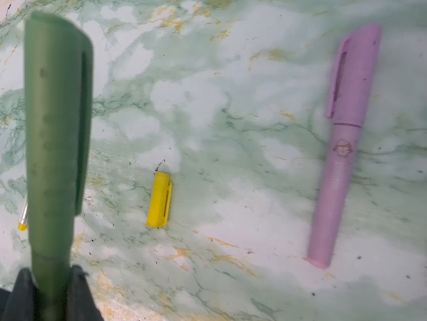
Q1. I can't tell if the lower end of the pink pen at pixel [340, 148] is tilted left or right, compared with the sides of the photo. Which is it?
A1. Left

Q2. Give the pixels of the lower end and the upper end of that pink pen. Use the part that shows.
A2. [318, 267] and [363, 24]

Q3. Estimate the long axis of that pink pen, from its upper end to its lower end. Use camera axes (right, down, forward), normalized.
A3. [-0.21, 0.98, -0.02]

